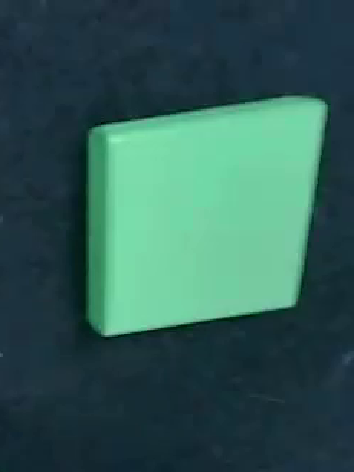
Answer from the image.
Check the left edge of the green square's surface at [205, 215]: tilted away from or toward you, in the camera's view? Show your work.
Normal (right, down, forward): (0.42, 0.28, -0.86)
Result: toward me
